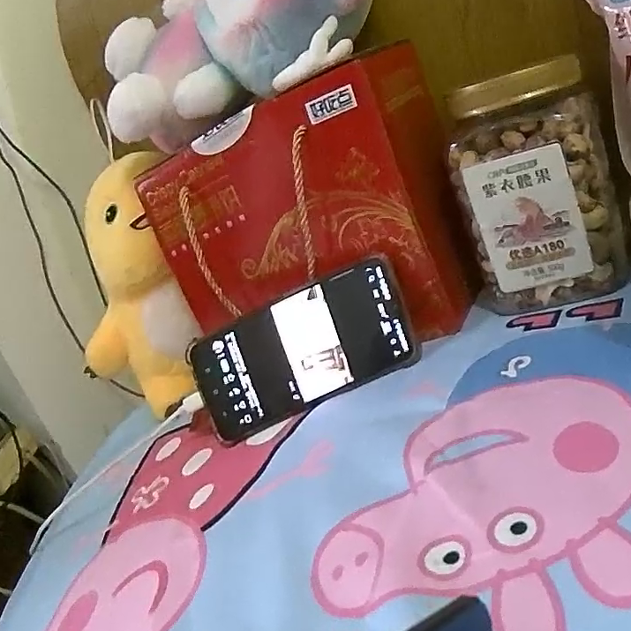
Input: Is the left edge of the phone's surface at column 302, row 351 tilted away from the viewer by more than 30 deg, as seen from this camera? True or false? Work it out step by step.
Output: Normal (right, down, forward): [-0.29, 0.07, -0.96]
Result: false
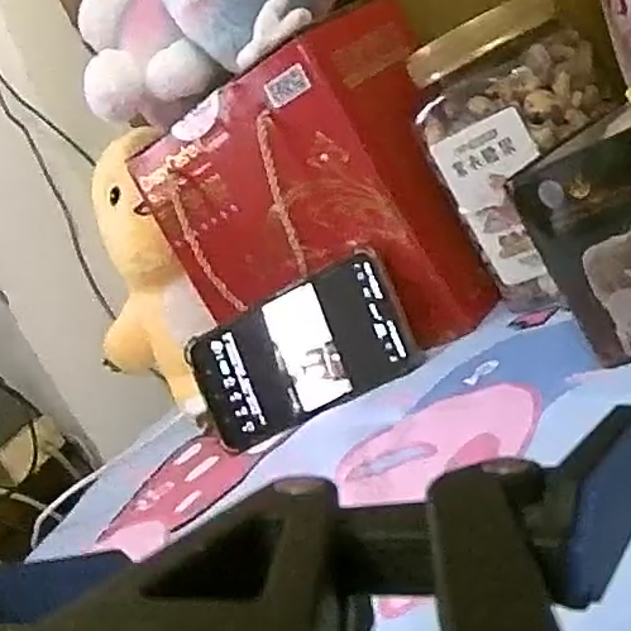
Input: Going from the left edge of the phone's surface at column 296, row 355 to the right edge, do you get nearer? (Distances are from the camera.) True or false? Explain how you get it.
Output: Normal (right, down, forward): [-0.53, 0.08, -0.85]
Result: true
